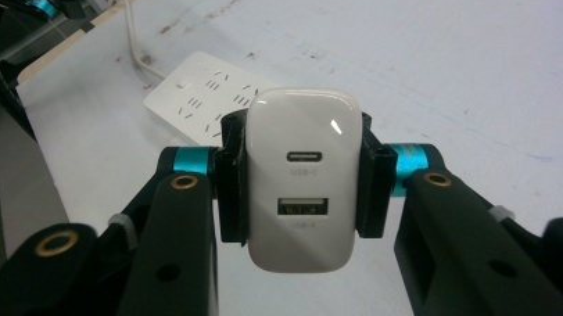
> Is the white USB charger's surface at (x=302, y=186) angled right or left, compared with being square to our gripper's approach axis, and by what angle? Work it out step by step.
Normal (right, down, forward): [0.01, 0.18, -0.98]
Fingers: [-0.04, -0.33, 0.94]
Result: left by 2°
